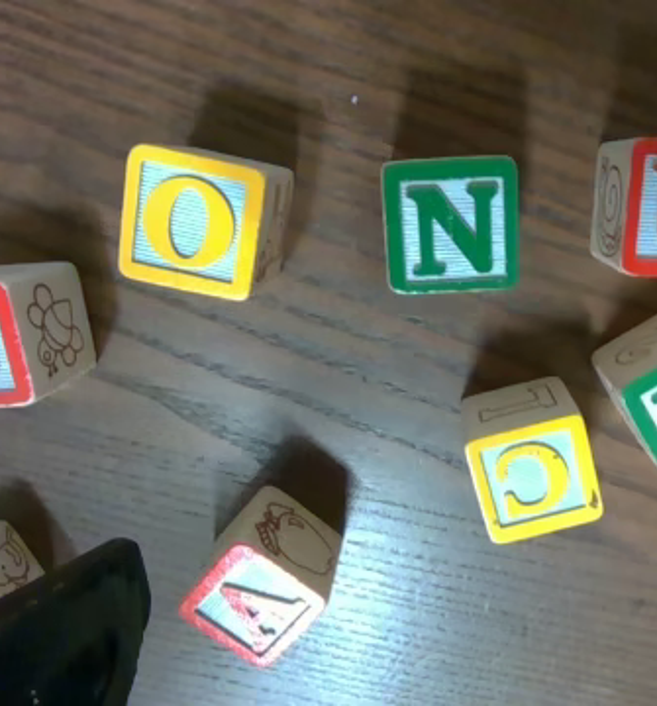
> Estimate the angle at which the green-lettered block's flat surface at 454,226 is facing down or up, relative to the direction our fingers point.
9 deg up
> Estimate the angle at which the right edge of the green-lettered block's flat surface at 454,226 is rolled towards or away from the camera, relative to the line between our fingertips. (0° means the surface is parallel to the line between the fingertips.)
2 deg away
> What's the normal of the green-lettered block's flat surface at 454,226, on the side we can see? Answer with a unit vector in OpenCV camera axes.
x=-0.15, y=0.29, z=-0.94
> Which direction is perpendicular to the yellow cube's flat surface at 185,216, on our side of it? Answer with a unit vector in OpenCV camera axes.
x=-0.17, y=0.28, z=-0.95
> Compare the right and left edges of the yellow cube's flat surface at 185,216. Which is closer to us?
right
